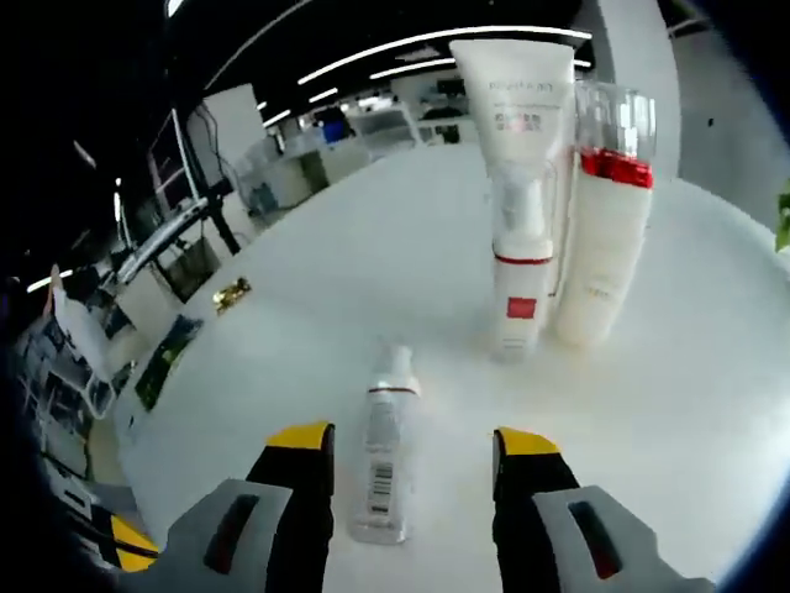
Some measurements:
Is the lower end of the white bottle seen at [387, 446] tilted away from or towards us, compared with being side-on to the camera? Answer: towards
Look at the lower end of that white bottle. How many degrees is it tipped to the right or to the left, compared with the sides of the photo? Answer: 6 degrees left
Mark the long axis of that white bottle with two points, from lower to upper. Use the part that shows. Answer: [377, 543] and [398, 345]
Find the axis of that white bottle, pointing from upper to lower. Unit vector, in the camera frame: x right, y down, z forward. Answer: [-0.11, 0.65, -0.75]
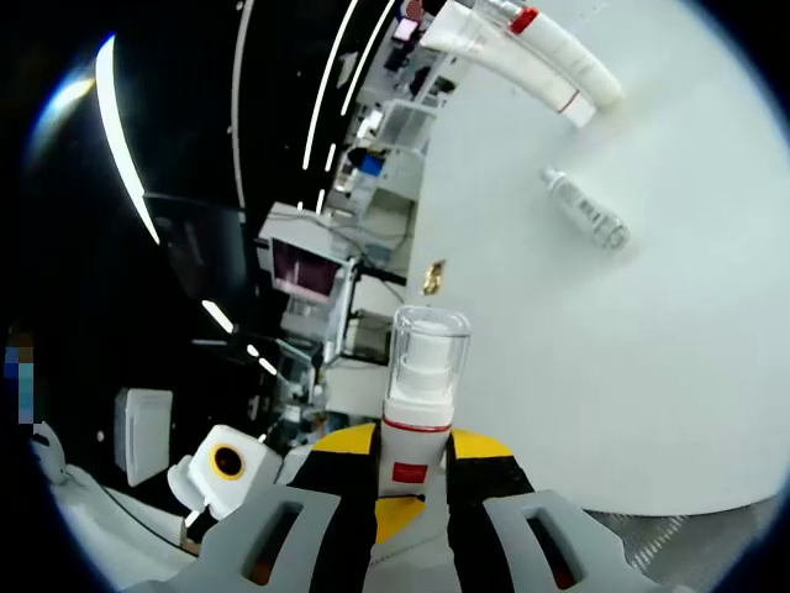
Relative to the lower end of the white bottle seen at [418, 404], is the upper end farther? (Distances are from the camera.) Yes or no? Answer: no
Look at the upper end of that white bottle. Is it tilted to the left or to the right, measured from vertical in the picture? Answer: right
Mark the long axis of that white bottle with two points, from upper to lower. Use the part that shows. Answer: [434, 308] and [401, 499]
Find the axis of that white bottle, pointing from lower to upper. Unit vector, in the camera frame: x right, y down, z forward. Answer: [0.12, -0.99, -0.11]
